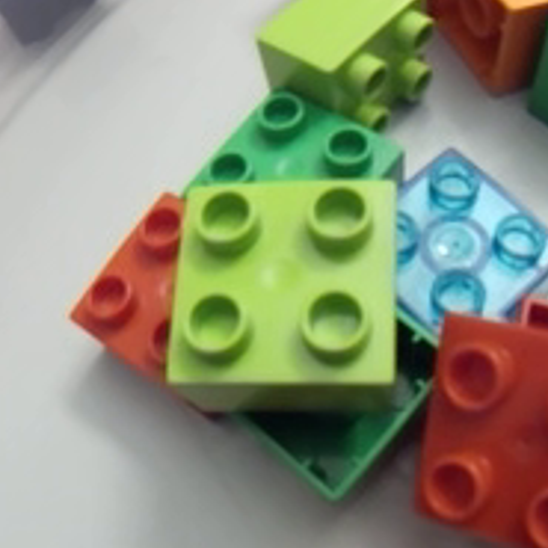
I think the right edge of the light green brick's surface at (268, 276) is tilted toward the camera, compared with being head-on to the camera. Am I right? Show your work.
Normal (right, down, forward): (-0.15, -0.39, -0.91)
Result: Yes
